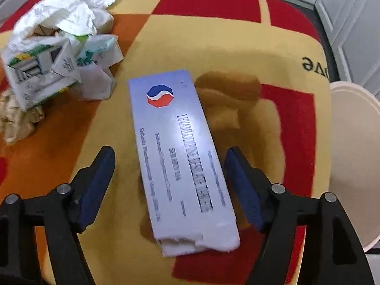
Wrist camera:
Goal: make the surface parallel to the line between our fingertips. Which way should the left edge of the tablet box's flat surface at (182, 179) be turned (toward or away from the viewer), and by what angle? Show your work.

Normal (right, down, forward): (-0.01, -0.42, -0.91)
Line between the fingertips: (0.99, -0.01, 0.12)
Result: turn it 6 degrees toward the viewer

